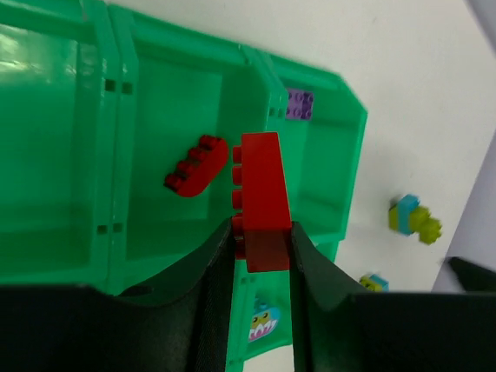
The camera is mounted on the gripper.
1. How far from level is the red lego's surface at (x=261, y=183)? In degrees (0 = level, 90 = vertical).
66 deg.
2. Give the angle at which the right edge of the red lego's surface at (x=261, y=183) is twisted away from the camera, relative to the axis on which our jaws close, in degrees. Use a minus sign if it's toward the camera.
1
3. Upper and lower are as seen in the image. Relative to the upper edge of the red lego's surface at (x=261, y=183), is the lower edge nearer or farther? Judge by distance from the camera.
Nearer.
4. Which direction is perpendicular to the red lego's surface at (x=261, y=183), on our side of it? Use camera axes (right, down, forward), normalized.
x=-0.05, y=-0.65, z=-0.76
